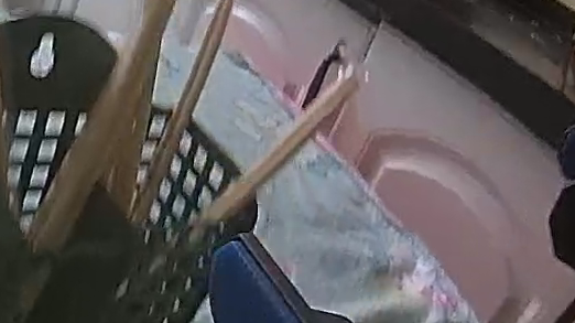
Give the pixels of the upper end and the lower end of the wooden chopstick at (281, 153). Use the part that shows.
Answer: (359, 71) and (199, 232)
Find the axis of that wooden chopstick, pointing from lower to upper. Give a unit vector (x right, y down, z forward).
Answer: [0.72, -0.68, -0.11]
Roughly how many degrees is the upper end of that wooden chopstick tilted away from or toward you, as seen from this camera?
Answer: 6° toward me.
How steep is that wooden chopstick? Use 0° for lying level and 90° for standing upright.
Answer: 65°.
